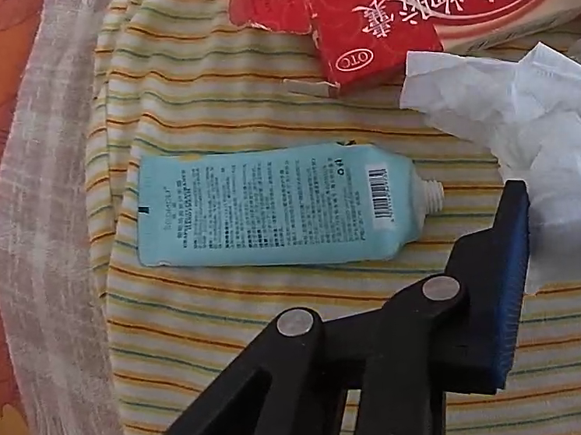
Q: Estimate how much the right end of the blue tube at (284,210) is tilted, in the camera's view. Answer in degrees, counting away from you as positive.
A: -21
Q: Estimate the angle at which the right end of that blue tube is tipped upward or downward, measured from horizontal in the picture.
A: 4° up
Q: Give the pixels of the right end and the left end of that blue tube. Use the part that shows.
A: (441,195) and (132,214)
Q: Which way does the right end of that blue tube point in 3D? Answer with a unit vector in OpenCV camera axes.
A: (0.95, -0.09, -0.31)
